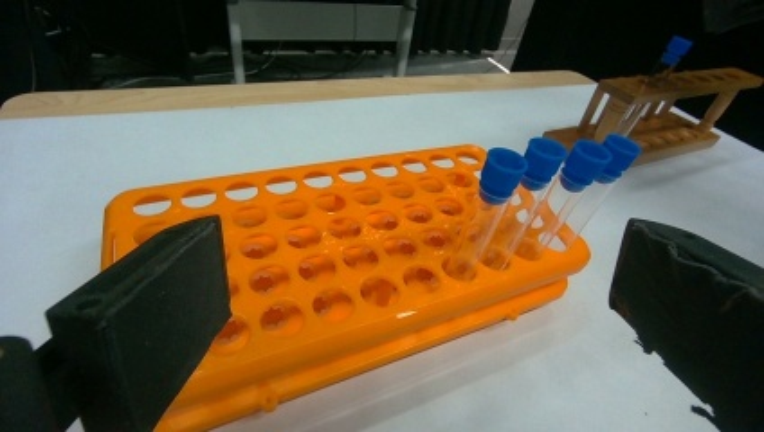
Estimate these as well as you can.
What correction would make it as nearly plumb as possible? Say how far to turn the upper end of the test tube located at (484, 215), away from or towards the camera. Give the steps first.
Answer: Ends: upper (512, 151); lower (455, 278)
Axis, lower to upper (right, down, forward): (0.12, -0.69, -0.71)
Up: (0.14, -0.75, -0.65)
Result: turn it 5 deg away from the camera
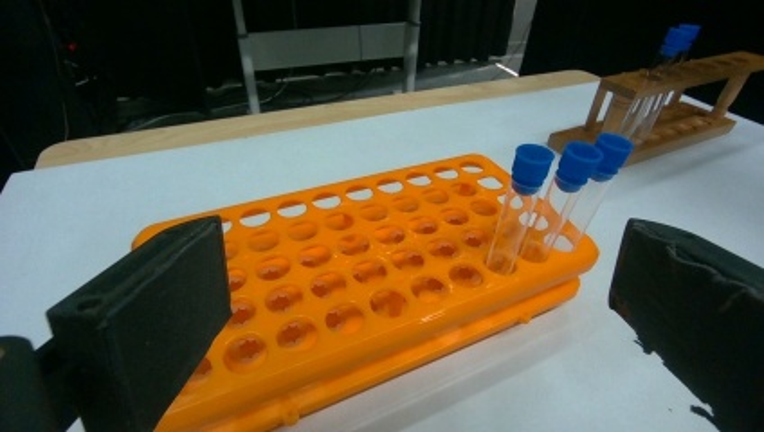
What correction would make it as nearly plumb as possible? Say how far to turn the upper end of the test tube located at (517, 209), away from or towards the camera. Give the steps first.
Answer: Ends: upper (538, 145); lower (497, 272)
Axis, lower to upper (right, down, forward): (0.03, -0.76, -0.65)
Up: (0.04, -0.78, -0.63)
Result: turn it 2 deg away from the camera
